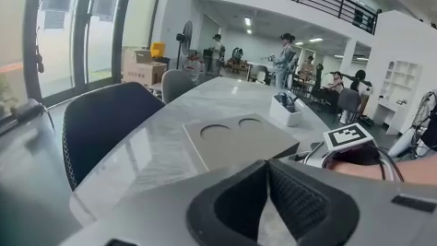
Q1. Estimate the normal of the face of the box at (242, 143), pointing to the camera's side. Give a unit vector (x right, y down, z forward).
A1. [0.11, -0.84, -0.53]

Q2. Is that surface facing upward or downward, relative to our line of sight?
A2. Up

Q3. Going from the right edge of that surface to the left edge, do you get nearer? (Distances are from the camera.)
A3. Yes

